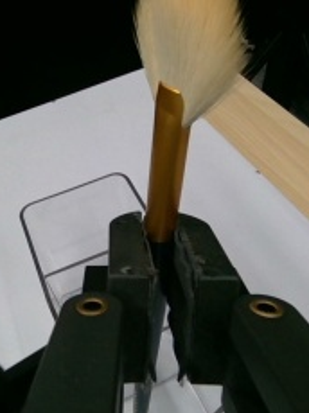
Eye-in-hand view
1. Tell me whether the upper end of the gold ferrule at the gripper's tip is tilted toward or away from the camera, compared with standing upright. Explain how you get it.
Ends: upper (x=174, y=84); lower (x=160, y=242)
Axis, lower to upper (right, down, forward): [0.07, -0.90, -0.43]
Up: [-0.02, -0.64, -0.77]
Result: away from the camera
